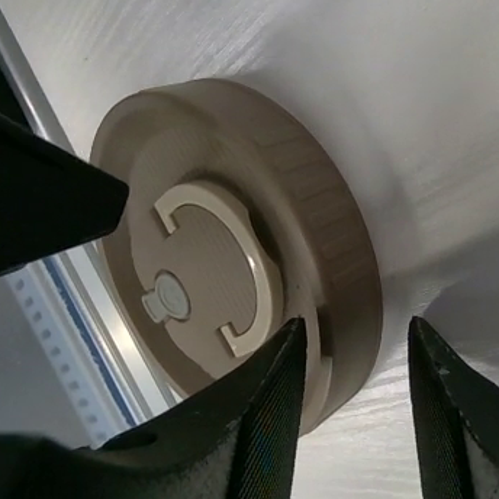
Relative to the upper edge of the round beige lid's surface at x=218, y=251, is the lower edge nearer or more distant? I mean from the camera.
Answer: more distant
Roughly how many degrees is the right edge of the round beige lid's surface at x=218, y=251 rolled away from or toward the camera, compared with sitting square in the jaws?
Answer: toward by 38 degrees
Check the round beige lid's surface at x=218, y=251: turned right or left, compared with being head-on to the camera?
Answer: left
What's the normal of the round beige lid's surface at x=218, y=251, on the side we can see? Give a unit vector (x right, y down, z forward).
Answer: (-0.74, 0.34, -0.58)
